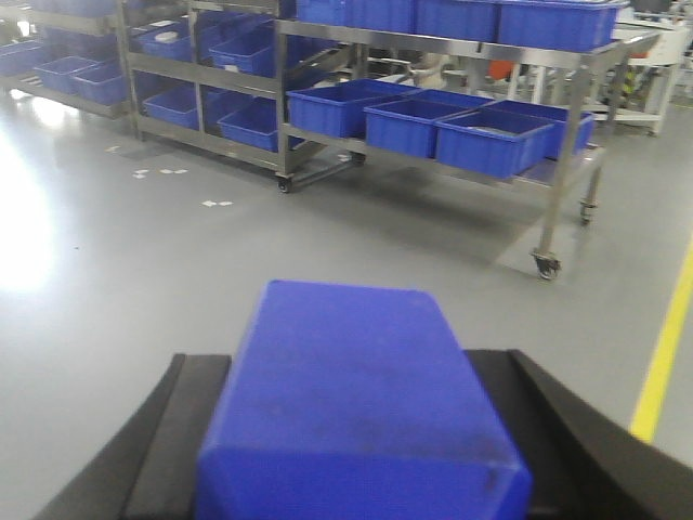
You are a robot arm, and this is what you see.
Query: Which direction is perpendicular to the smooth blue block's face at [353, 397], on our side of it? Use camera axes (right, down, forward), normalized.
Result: (0.05, -0.93, -0.37)
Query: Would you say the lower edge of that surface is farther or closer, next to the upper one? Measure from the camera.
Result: Closer
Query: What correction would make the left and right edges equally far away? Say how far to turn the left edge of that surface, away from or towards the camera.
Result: Turn it 5 degrees away from the camera
